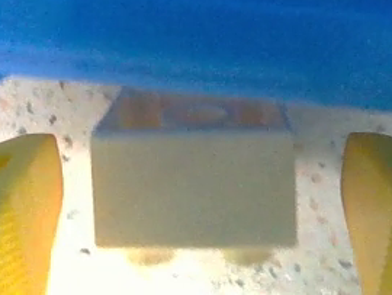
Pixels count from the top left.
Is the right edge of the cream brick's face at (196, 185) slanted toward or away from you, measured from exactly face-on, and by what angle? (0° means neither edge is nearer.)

Toward by 3°

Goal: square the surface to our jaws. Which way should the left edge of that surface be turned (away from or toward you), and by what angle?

Turn it toward me by 3°

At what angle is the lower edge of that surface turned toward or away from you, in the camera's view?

Away by 23°

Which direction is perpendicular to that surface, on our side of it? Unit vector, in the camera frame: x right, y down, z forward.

(-0.05, 0.33, -0.94)

